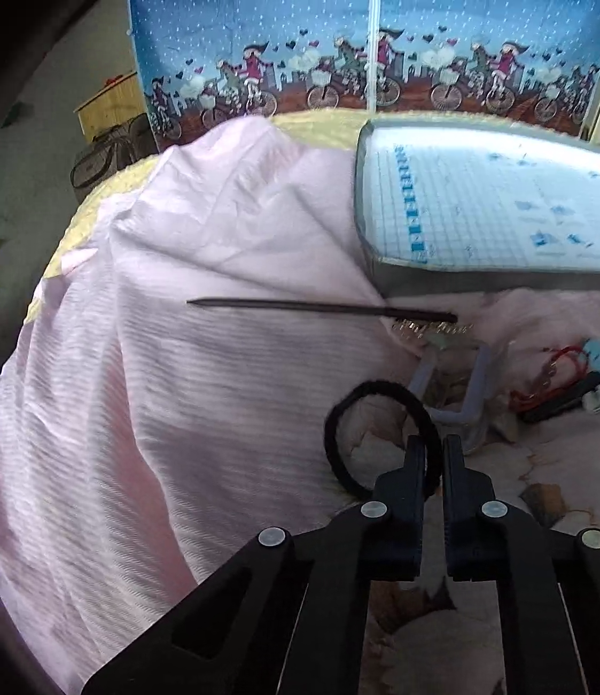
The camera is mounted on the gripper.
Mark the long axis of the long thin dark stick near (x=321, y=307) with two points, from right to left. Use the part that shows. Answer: (x=457, y=319) and (x=187, y=301)
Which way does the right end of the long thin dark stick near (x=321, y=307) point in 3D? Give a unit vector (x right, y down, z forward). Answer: x=0.98, y=0.07, z=-0.16
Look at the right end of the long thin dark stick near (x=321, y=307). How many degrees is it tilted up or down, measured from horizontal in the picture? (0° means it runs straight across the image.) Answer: 4° down
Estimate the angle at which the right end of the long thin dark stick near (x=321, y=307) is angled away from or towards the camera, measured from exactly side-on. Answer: 7° towards
